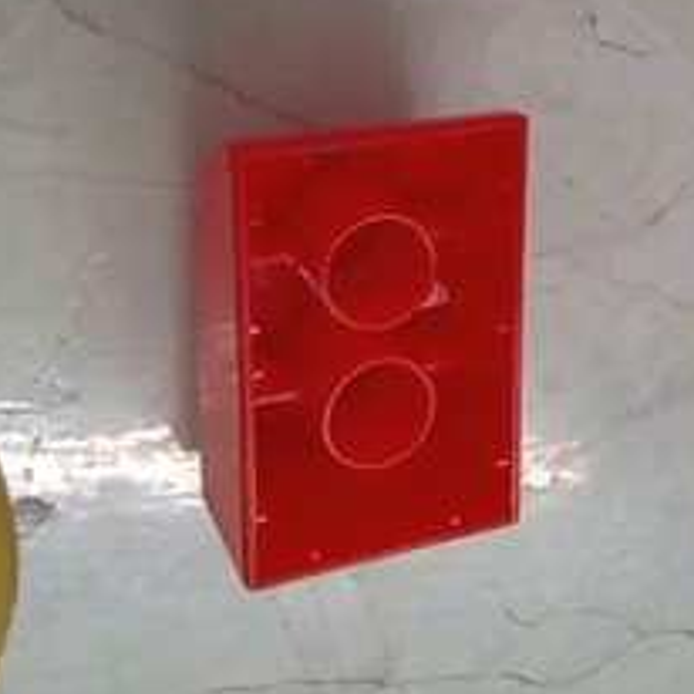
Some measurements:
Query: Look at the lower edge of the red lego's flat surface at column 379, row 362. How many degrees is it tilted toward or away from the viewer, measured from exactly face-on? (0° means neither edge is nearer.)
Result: 25 deg away
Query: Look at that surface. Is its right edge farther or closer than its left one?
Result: farther
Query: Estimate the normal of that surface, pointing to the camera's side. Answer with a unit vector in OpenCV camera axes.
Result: [0.39, 0.38, -0.84]
